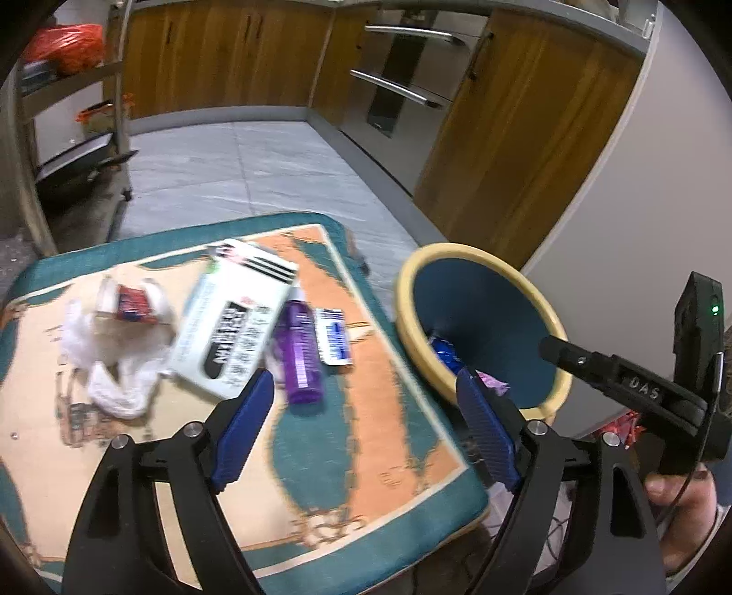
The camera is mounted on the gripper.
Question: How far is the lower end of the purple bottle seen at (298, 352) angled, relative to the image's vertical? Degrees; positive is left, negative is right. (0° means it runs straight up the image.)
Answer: -7

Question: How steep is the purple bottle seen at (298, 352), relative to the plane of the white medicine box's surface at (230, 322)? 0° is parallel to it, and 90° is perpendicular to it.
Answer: 17 degrees.

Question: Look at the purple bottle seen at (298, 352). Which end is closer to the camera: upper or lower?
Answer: The lower end.

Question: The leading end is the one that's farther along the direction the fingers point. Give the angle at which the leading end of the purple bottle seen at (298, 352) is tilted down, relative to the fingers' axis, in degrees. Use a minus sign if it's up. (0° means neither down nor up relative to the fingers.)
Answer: -39

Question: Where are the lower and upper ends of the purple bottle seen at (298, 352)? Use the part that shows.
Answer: (305, 404) and (292, 299)

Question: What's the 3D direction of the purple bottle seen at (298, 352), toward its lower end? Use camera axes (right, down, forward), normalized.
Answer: [0.23, 0.79, -0.57]

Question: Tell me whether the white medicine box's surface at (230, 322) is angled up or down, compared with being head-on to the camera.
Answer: Up.

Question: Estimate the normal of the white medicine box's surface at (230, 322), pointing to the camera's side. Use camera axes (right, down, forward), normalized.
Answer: [0.29, -0.35, -0.89]

